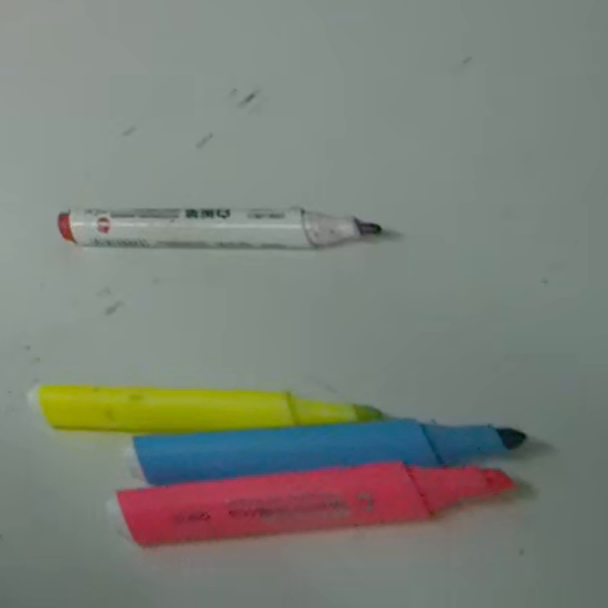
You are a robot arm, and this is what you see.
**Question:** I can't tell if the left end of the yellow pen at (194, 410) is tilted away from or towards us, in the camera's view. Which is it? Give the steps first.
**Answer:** Ends: left (34, 408); right (379, 412)
Axis, right to left (right, down, forward): [-0.97, 0.21, 0.11]
Result: Away

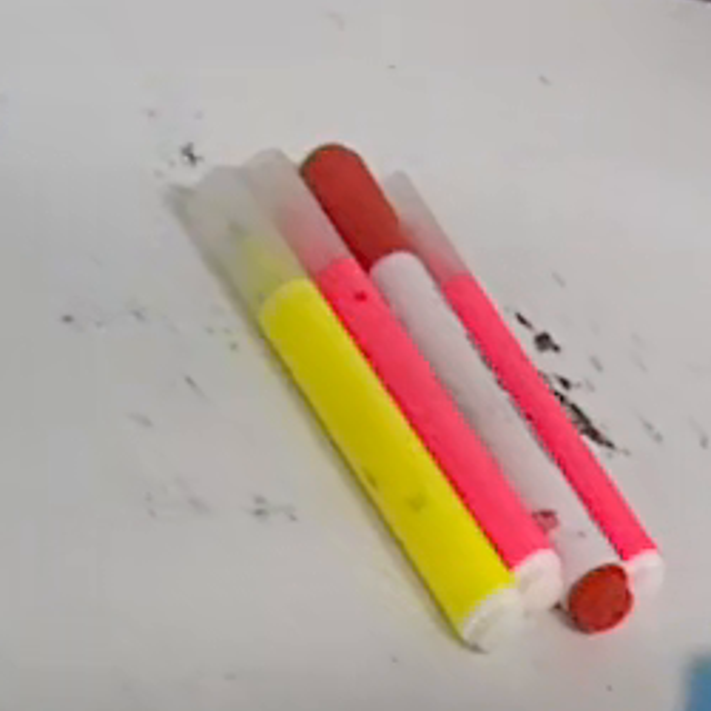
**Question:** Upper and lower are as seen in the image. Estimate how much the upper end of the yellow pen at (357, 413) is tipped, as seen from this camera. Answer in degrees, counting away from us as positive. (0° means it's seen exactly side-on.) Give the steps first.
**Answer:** Ends: upper (198, 172); lower (502, 633)
Axis, lower to upper (right, down, forward): [-0.42, -0.58, 0.70]
Result: 44

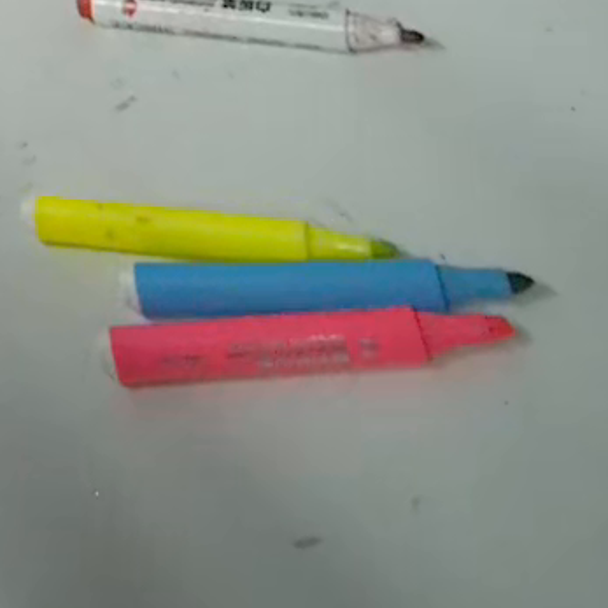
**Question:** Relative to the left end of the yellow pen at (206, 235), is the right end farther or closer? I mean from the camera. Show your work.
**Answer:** Ends: right (397, 251); left (33, 221)
Axis, left to right (right, down, forward): [0.99, -0.01, -0.12]
Result: Closer

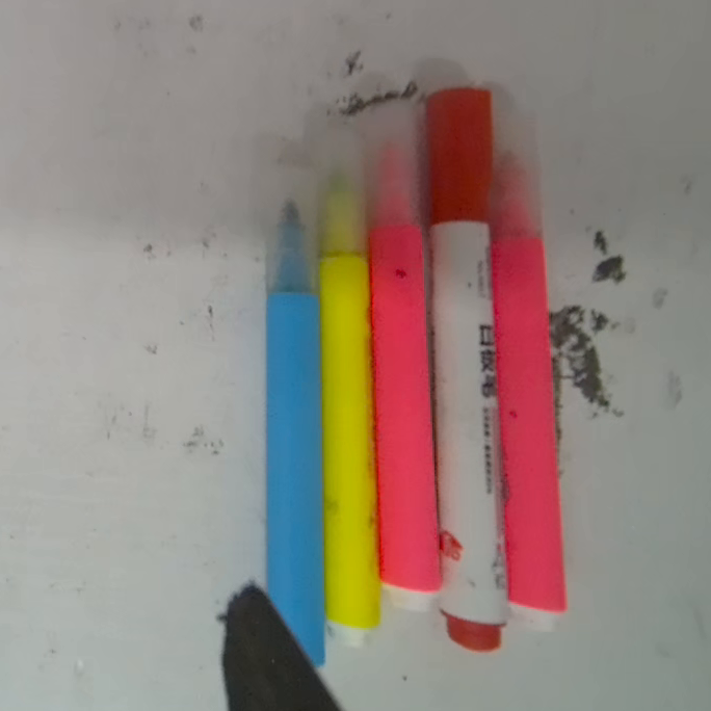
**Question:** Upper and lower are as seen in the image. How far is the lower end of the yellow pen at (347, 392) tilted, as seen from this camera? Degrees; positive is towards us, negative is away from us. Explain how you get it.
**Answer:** Ends: lower (352, 645); upper (342, 169)
Axis, upper to lower (right, down, forward): [-0.01, 1.00, -0.06]
Result: 1

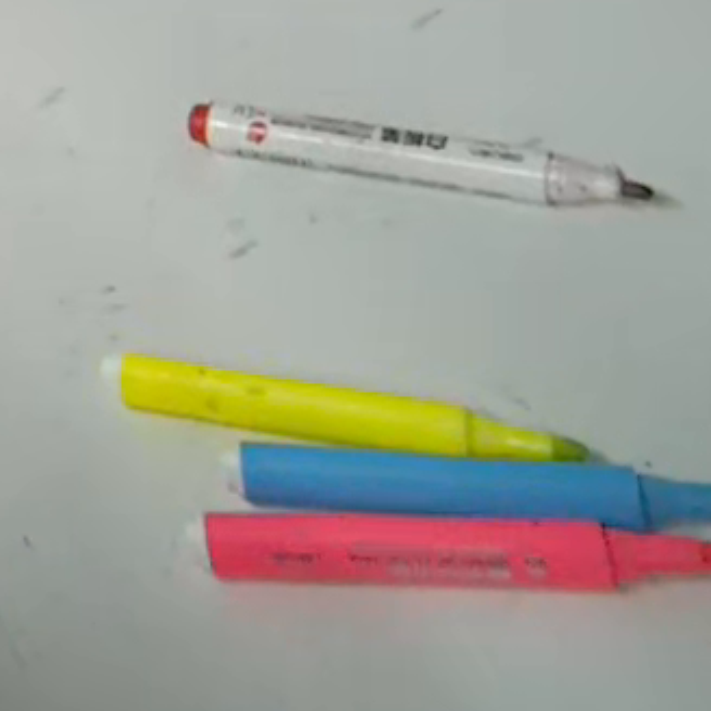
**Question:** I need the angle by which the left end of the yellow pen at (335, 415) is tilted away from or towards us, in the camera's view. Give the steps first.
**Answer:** Ends: left (113, 383); right (588, 451)
Axis, right to left (right, down, forward): [-0.99, -0.04, 0.13]
Result: Away by 8°

